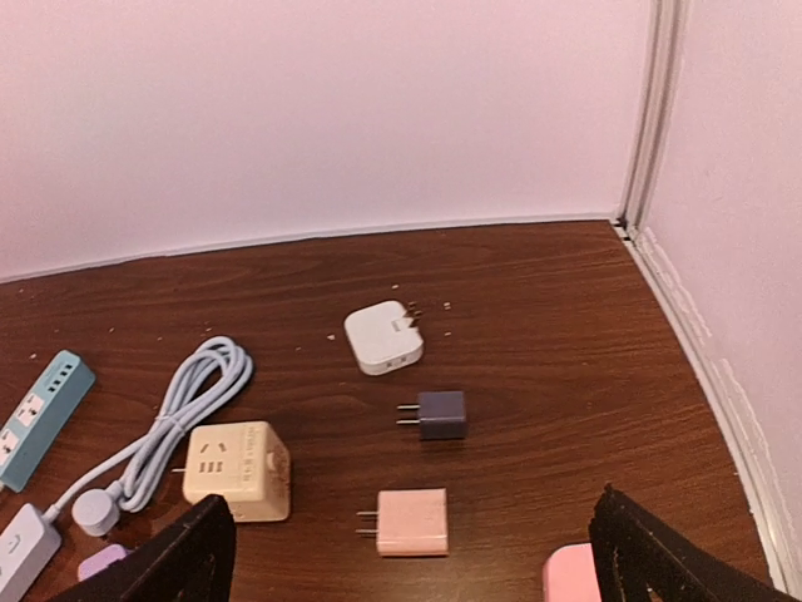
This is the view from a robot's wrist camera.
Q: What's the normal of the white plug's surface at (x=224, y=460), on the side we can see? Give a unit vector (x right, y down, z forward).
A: (-0.10, -0.72, -0.69)
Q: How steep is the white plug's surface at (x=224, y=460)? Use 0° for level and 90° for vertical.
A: 1 degree
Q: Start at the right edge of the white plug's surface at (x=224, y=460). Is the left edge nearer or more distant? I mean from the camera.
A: more distant
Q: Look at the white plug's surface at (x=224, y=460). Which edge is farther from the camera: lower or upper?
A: upper
